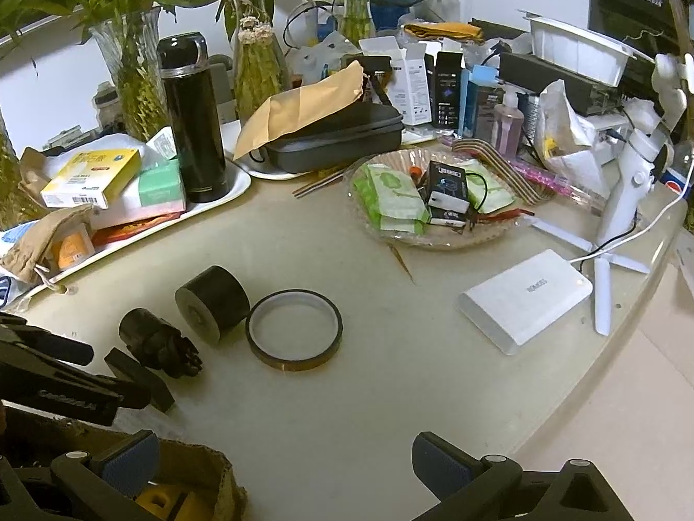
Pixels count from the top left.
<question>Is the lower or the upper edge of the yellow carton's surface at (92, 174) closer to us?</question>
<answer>the lower edge</answer>
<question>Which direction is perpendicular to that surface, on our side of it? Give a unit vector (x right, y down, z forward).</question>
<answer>x=0.13, y=-0.68, z=-0.72</answer>
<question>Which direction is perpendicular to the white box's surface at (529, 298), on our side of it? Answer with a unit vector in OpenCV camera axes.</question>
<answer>x=0.01, y=-0.77, z=-0.64</answer>
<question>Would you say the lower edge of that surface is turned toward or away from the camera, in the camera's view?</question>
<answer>toward the camera</answer>
